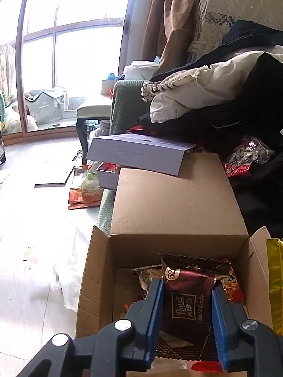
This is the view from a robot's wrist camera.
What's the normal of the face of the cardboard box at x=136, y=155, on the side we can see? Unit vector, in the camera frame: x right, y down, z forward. [-0.30, -0.20, -0.93]
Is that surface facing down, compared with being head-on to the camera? no
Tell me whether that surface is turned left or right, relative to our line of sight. left
